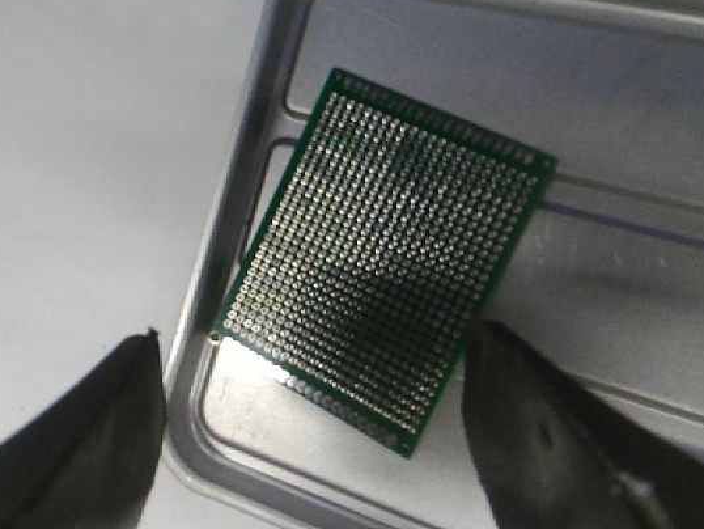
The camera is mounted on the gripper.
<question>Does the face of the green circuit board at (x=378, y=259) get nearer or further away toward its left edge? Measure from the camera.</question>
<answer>Further away.</answer>
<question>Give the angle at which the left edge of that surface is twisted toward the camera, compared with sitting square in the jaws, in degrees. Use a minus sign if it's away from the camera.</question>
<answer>-15</answer>
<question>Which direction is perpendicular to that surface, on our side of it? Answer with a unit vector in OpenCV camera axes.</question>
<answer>[-0.21, 0.03, -0.98]</answer>
